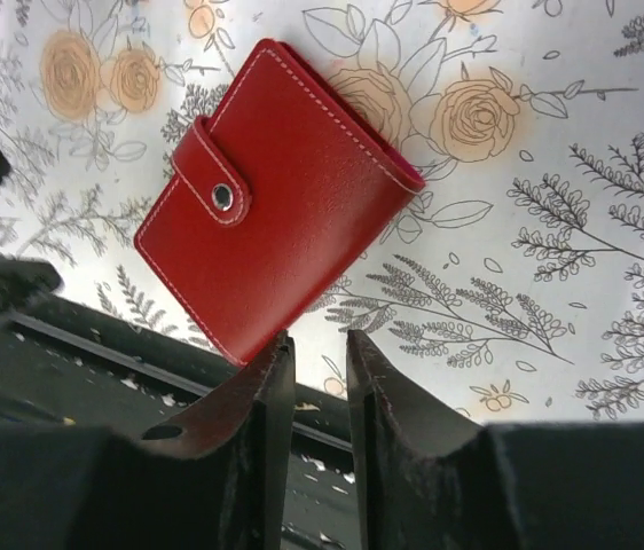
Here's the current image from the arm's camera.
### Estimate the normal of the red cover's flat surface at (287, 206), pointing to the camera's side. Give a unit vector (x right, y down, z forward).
x=-0.42, y=0.20, z=-0.89

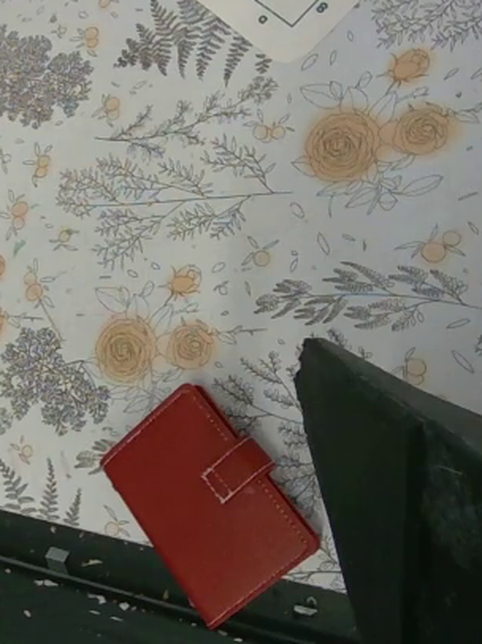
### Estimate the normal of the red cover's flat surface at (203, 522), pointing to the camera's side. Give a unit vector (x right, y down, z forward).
x=-0.30, y=-0.09, z=-0.95

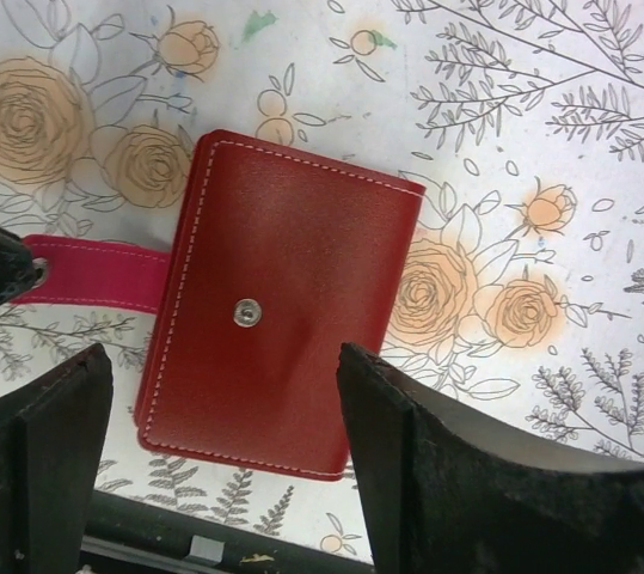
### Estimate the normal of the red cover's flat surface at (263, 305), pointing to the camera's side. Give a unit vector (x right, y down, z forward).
x=0.29, y=0.16, z=-0.94

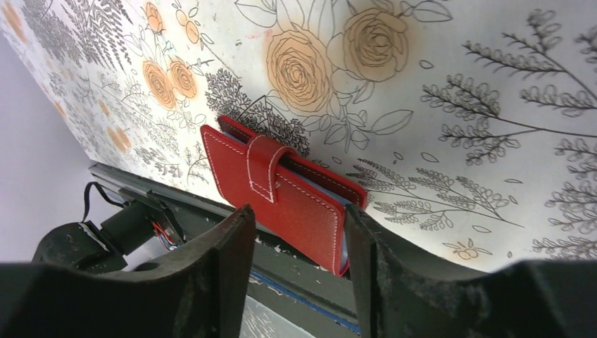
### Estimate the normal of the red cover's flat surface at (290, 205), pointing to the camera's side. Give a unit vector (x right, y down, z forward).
x=-0.62, y=0.52, z=-0.59

